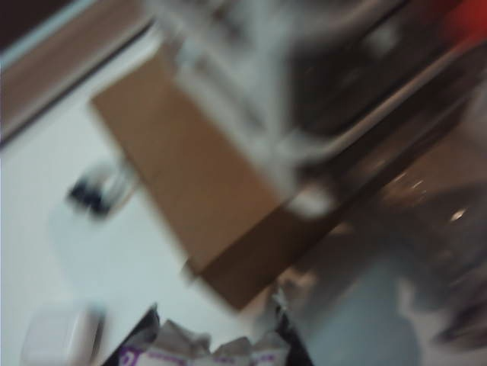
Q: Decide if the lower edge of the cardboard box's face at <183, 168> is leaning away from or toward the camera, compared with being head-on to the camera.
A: toward the camera
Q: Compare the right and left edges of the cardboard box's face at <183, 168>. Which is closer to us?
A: the right edge
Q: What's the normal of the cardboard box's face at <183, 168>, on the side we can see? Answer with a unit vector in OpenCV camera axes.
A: (-0.22, -0.47, -0.86)
